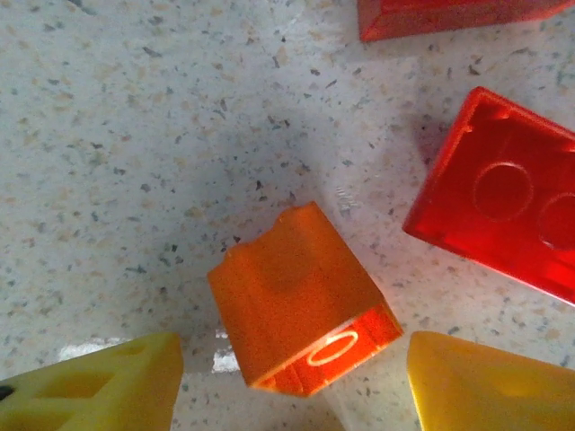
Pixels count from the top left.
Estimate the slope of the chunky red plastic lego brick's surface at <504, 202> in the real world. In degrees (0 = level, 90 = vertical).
2°
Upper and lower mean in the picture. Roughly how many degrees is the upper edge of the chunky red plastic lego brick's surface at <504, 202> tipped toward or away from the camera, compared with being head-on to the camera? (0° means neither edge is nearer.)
9° toward the camera
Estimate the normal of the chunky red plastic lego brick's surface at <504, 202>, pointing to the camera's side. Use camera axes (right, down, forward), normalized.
[0.00, 0.16, -0.99]
